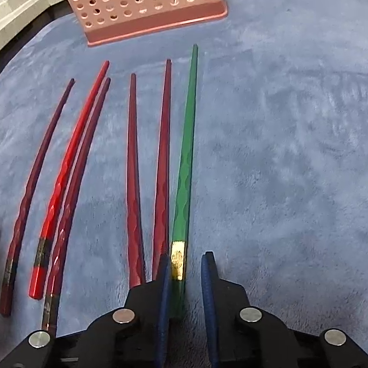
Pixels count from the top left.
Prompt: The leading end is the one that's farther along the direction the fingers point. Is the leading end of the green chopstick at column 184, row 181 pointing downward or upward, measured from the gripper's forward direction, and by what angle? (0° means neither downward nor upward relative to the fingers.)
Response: upward by 44 degrees

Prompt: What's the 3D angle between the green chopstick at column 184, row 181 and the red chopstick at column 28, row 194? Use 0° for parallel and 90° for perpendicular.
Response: 4 degrees

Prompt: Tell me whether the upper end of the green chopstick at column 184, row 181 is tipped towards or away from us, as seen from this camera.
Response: away from us

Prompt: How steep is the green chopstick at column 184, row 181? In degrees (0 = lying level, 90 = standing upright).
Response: 1 degree

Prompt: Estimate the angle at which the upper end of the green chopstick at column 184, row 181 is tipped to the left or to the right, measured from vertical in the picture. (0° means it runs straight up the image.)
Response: to the right by 4 degrees

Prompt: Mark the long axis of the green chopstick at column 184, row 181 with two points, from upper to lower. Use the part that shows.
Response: column 195, row 44 and column 174, row 318

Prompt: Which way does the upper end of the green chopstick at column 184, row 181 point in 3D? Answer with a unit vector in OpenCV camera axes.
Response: [0.06, -0.83, 0.55]

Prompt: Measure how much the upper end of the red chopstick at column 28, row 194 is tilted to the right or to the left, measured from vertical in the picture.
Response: to the right by 16 degrees

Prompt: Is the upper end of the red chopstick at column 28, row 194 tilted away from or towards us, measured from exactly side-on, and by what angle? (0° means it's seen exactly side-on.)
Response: away from us by 32 degrees

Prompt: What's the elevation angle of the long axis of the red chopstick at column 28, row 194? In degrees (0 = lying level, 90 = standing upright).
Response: 0 degrees

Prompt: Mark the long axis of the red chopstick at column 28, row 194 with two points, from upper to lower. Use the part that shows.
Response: column 73, row 78 and column 3, row 316

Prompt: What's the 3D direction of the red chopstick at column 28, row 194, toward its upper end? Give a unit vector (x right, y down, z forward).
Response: [-0.01, -0.83, 0.55]

